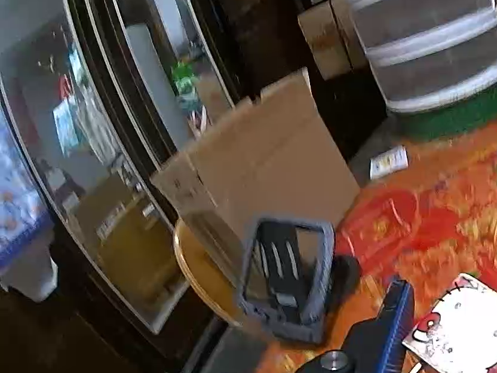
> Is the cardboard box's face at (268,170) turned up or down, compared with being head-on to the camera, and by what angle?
9° up
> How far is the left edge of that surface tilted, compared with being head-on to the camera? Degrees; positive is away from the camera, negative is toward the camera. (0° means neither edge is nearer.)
-39
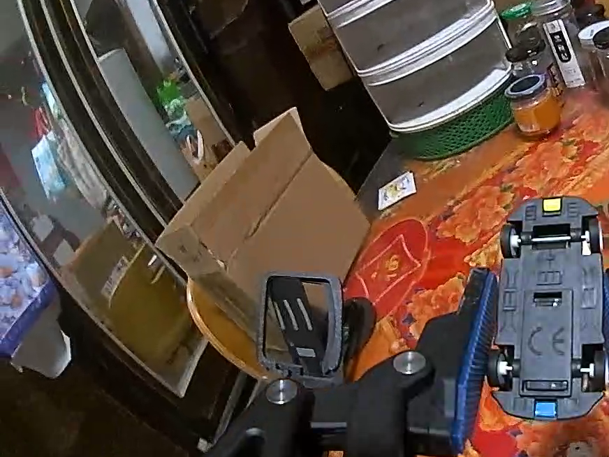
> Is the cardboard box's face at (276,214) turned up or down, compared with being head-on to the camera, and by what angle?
12° up
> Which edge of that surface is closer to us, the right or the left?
left
